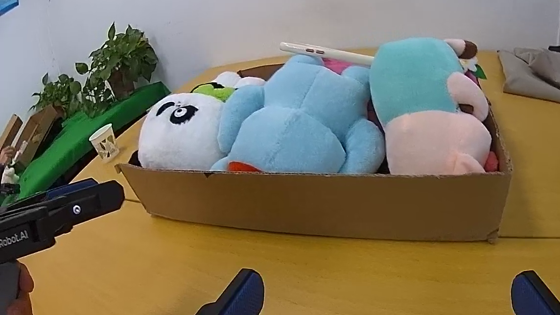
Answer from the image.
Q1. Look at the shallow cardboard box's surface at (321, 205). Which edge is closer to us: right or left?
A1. Right

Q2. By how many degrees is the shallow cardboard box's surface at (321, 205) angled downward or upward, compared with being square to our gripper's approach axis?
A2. 29 deg down

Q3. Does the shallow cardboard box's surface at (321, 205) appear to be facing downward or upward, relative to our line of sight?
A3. Down

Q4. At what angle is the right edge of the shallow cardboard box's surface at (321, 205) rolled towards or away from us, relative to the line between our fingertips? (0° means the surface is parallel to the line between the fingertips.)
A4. 6 deg towards

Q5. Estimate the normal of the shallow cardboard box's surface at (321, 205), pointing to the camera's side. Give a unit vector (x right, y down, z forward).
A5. x=-0.35, y=0.63, z=-0.69

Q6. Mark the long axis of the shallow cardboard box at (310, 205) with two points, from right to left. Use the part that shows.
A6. (511, 212) and (114, 190)

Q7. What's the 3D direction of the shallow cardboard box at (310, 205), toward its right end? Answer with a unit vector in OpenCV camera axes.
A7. x=0.89, y=0.01, z=-0.45

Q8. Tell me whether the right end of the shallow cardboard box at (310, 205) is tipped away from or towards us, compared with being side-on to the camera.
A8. Towards

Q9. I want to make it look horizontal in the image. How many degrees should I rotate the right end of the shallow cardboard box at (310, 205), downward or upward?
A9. Turn it 3 deg up

